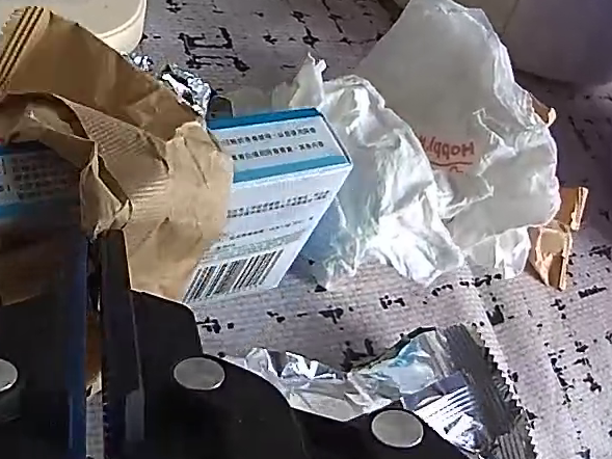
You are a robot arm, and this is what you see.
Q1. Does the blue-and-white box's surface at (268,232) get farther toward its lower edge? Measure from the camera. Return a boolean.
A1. true

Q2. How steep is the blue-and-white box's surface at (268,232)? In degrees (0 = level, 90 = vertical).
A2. 88 degrees

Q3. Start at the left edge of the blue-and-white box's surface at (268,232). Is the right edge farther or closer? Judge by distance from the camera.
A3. farther

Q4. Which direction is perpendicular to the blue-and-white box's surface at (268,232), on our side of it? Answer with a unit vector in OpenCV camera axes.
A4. [0.42, 0.79, -0.45]

